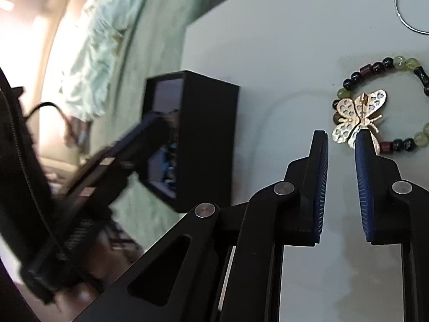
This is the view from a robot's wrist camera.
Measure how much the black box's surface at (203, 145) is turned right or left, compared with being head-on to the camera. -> right by 32°
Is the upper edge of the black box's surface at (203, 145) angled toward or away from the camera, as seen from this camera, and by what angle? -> toward by 8°
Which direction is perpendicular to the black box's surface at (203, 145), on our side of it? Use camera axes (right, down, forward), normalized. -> x=0.57, y=0.15, z=-0.81
